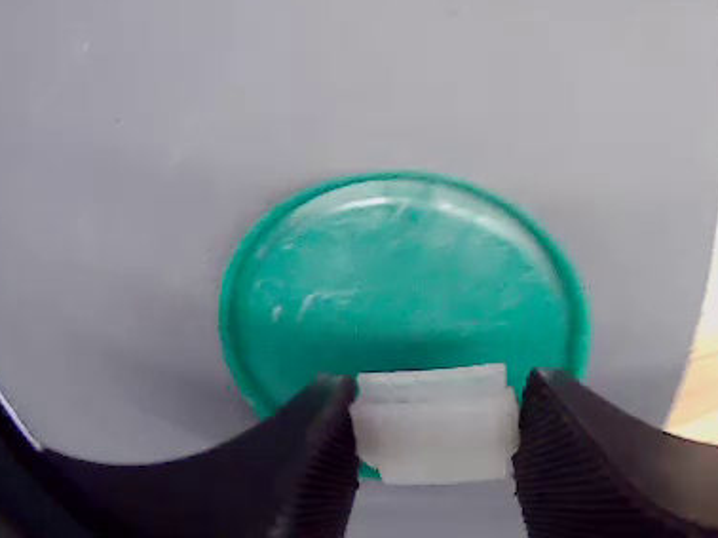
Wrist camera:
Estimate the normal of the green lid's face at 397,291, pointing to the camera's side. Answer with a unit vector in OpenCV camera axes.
(-0.09, 0.25, -0.97)

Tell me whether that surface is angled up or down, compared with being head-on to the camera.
Down.

